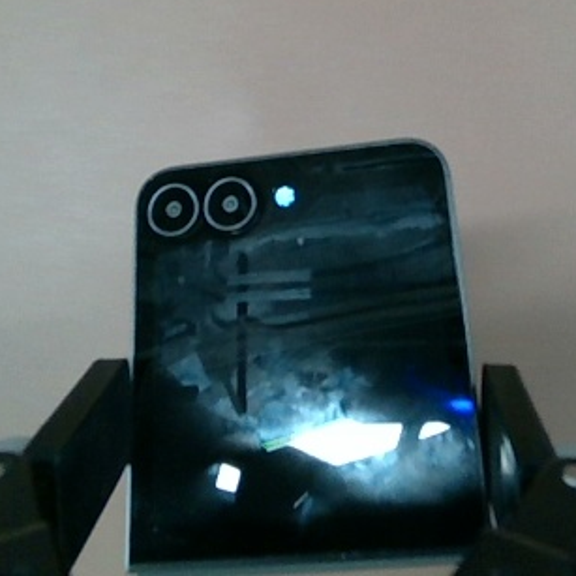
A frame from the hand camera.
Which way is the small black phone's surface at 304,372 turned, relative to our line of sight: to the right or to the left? Left
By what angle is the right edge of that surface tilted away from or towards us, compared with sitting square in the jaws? Towards by 5°
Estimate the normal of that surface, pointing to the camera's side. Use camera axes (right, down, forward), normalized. x=-0.18, y=-0.13, z=-0.97
